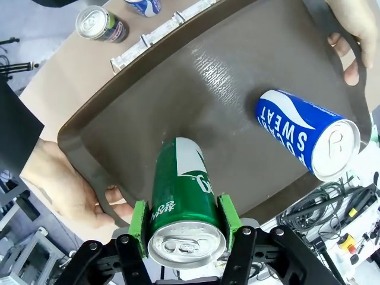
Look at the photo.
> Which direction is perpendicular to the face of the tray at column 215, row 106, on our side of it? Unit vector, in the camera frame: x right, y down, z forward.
x=0.08, y=0.45, z=-0.89
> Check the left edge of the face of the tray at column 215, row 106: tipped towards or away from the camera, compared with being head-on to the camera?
Towards
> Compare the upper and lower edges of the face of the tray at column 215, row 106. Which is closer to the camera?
Upper
